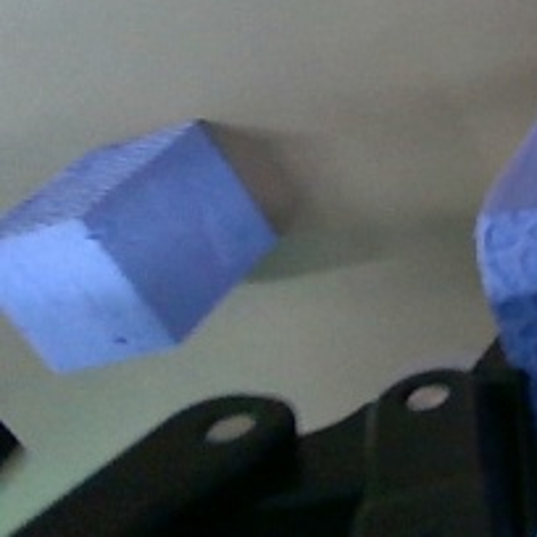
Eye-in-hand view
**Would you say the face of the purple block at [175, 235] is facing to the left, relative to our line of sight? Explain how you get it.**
Normal (right, down, forward): x=0.69, y=-0.13, z=-0.71
Result: nope

